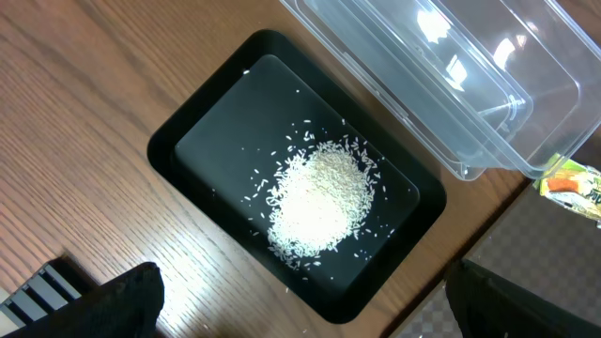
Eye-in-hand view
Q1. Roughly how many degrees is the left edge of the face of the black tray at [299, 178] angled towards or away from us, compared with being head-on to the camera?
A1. towards by 5 degrees

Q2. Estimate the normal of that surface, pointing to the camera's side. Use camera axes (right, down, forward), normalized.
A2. [0.09, -0.05, -0.99]

